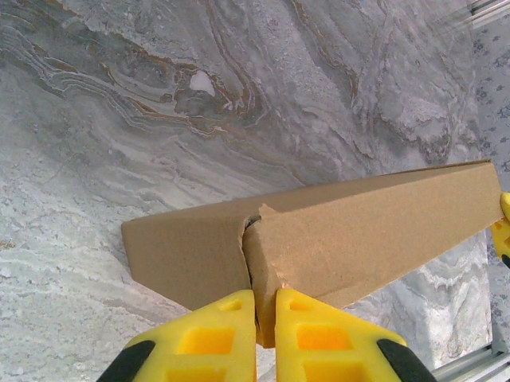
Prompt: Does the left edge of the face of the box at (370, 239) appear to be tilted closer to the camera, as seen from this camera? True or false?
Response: true

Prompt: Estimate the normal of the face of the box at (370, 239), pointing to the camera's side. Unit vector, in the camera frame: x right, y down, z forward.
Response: (0.56, -0.16, -0.81)

